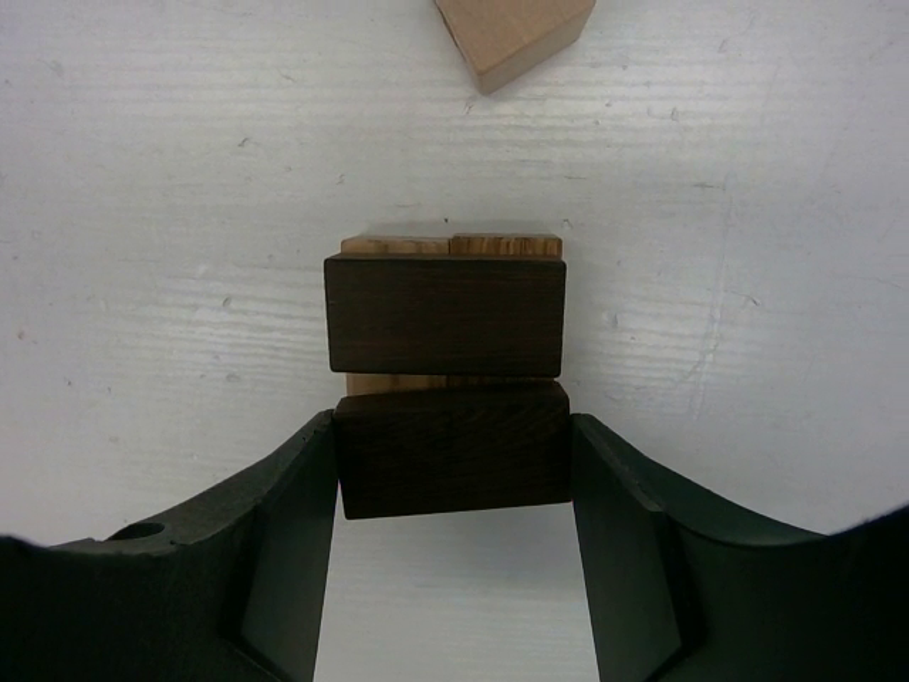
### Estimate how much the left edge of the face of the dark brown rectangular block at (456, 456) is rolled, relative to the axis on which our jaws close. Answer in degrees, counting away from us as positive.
-1

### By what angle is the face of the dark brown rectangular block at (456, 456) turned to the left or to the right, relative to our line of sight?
0 degrees

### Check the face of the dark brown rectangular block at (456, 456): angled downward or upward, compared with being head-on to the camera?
Down

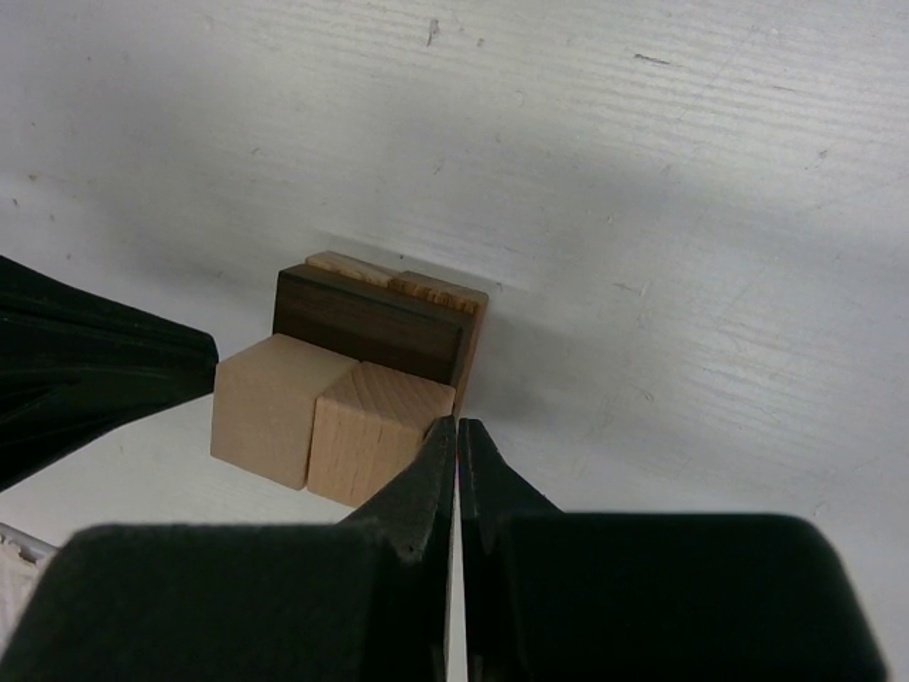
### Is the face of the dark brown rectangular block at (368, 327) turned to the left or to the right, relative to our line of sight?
Left

